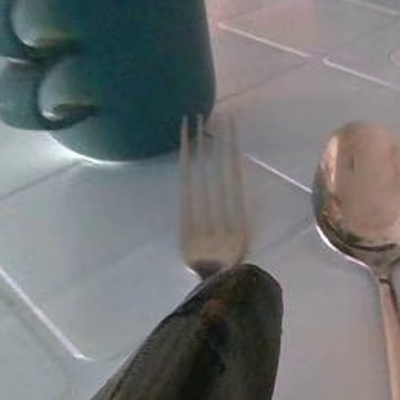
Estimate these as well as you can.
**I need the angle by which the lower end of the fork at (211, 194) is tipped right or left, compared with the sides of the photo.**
3 degrees right

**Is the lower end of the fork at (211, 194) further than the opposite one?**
No

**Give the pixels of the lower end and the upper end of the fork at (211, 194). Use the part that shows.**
(215, 277) and (207, 109)

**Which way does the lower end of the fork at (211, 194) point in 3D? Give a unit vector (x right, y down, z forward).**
[0.00, 0.54, -0.84]

